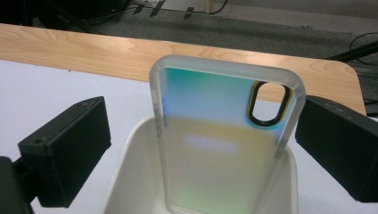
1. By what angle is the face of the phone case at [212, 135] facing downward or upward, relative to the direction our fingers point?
19° downward.
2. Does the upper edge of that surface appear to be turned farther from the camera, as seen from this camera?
No.
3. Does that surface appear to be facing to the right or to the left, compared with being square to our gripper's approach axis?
To the left.
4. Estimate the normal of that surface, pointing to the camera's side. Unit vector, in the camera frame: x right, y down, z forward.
(-0.19, 0.57, -0.80)
